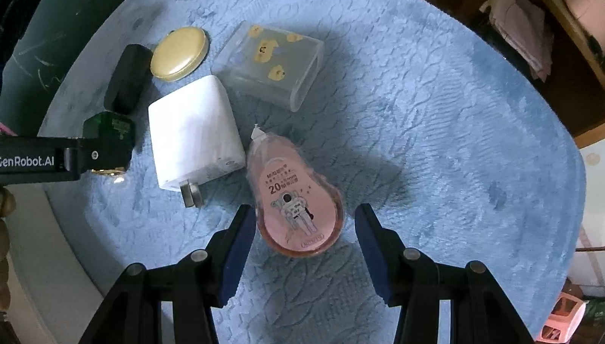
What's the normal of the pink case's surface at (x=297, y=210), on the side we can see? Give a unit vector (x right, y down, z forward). x=-0.06, y=-0.17, z=-0.98
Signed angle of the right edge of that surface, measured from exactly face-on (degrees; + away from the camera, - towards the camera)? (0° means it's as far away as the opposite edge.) -5
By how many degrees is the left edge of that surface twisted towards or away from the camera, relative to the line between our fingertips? 3° away.
